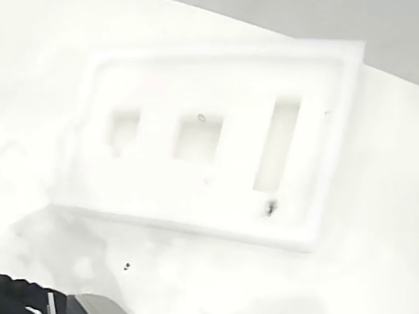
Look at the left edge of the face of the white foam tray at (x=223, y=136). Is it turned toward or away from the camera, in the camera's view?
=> Away
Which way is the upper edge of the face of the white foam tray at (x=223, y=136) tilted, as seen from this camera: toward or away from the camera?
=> Away
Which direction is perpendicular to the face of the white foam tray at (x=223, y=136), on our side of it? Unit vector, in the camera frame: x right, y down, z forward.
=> [-0.15, -0.40, -0.90]
